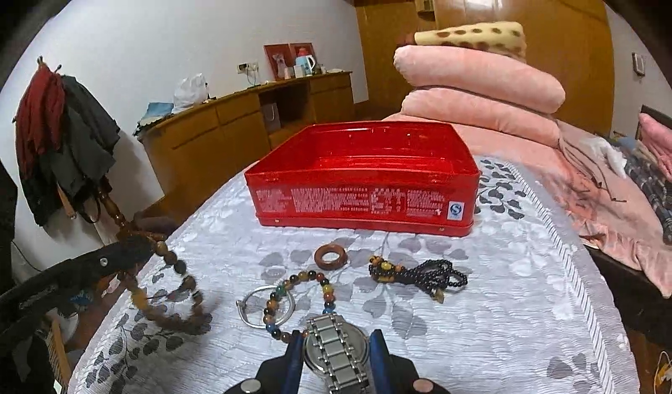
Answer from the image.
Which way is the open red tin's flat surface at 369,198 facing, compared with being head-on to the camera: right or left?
Left.
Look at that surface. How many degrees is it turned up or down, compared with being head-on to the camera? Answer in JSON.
{"direction": "down", "degrees": 28}
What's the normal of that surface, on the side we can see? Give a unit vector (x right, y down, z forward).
(-0.26, 0.47, -0.85)
